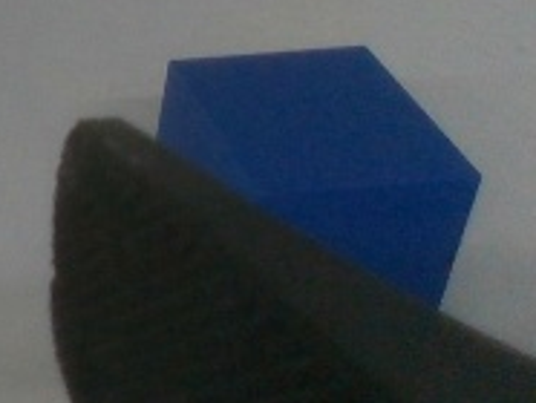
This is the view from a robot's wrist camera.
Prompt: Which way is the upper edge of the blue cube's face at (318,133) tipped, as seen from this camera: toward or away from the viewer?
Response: away

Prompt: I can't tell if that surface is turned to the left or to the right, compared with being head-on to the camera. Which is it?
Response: right

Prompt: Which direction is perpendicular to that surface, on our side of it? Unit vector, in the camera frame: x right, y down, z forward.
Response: (0.18, -0.73, -0.66)

